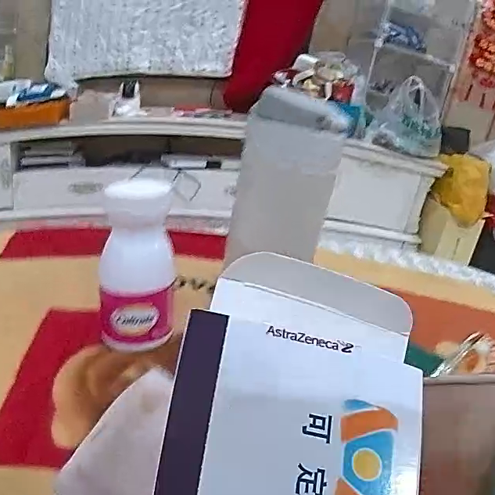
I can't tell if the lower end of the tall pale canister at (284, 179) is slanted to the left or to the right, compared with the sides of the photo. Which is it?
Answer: Left.
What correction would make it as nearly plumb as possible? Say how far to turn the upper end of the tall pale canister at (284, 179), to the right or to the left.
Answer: Turn it 1 degree left.
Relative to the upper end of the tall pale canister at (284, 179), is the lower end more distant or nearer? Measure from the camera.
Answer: More distant.
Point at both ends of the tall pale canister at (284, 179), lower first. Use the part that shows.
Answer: (266, 270) and (304, 90)
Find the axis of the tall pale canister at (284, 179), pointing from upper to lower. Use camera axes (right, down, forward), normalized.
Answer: (-0.15, 0.91, 0.39)
